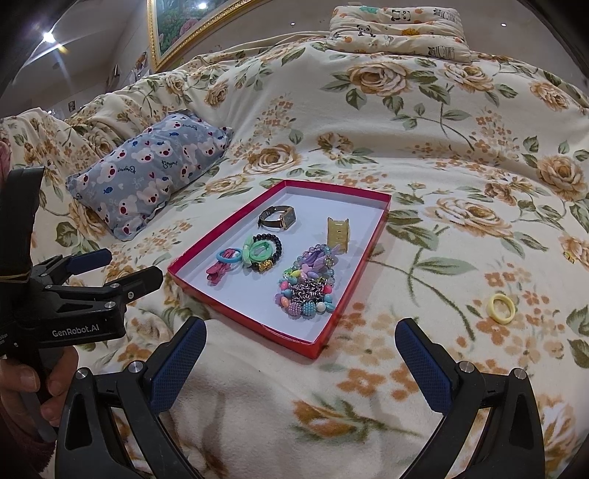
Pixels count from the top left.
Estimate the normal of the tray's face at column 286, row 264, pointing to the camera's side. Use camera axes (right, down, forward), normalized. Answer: (-0.13, -0.81, -0.57)
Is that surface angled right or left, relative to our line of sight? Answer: left
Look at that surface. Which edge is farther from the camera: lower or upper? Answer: the upper edge
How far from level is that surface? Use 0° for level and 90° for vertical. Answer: 4 deg
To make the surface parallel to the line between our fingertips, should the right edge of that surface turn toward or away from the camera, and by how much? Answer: turn it away from the camera by 7 deg
